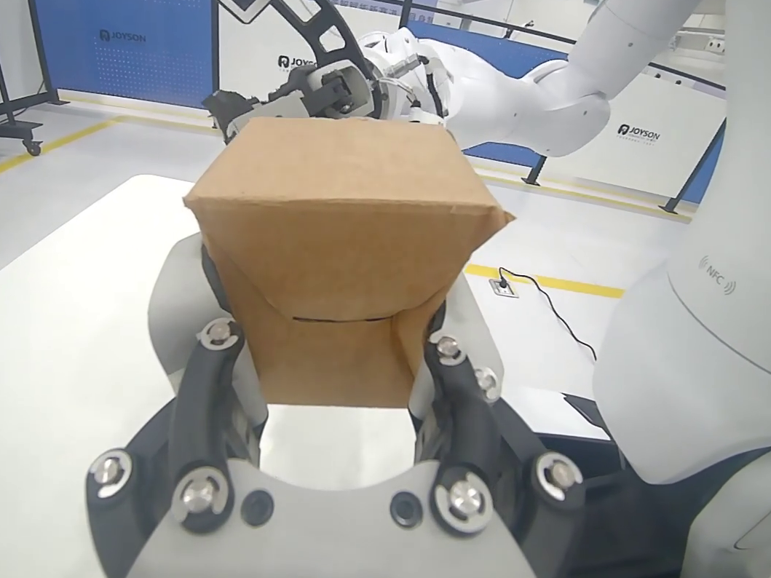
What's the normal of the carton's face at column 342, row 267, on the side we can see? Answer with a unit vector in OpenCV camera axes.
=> (0.09, 0.70, -0.70)
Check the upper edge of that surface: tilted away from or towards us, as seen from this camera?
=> towards
